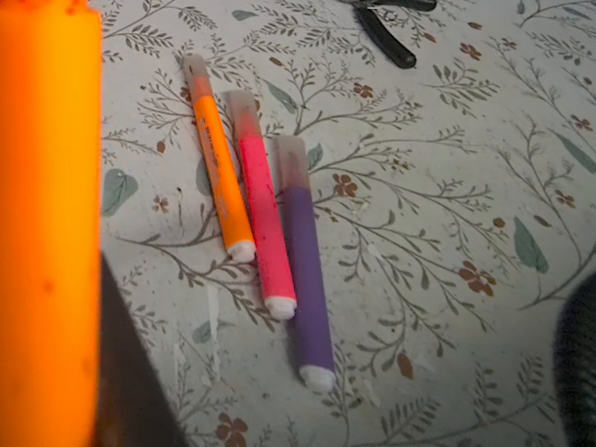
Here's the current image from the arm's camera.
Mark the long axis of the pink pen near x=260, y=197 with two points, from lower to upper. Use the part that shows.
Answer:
x=285, y=319 and x=239, y=90
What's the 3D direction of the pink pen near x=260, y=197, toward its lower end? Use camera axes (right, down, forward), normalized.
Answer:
[0.15, 0.85, -0.50]
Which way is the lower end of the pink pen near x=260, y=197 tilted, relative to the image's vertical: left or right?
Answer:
Right
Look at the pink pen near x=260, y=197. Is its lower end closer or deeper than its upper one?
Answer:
Closer
